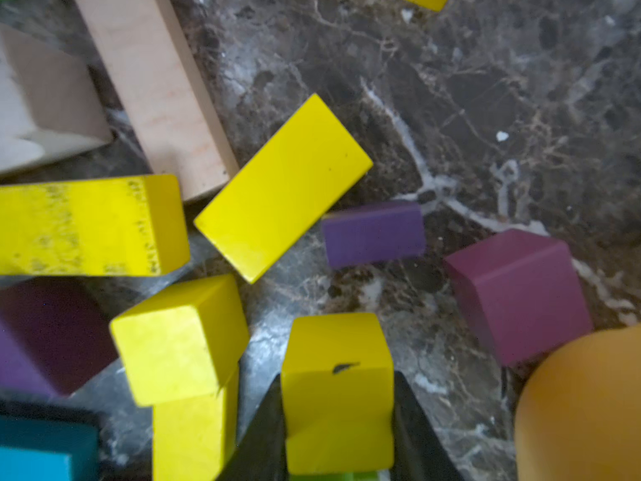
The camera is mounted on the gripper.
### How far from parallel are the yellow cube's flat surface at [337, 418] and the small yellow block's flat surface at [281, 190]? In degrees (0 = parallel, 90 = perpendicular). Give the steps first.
Normal (right, down, forward): [-0.04, 0.16, -0.99]
Other normal: [-0.09, 0.19, -0.98]
Result: 3 deg

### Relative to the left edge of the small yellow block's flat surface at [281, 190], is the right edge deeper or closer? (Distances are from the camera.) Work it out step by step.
Normal (right, down, forward): [-0.09, 0.19, -0.98]
Result: closer

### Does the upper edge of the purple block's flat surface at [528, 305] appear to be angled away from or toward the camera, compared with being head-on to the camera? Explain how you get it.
Normal (right, down, forward): [-0.11, 0.15, -0.98]
Result: toward the camera

